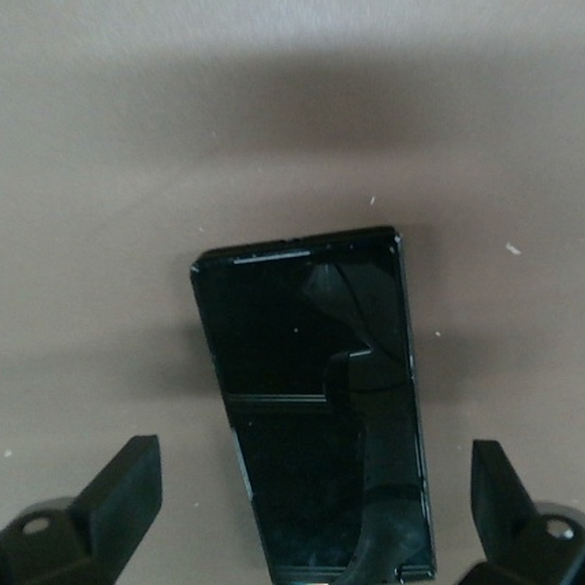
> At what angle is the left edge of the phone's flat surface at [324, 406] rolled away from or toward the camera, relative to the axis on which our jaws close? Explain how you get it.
Normal (right, down, forward): (-0.11, 0.41, -0.91)
Line between the fingertips: (0.99, -0.01, -0.11)
Result: 1° away from the camera
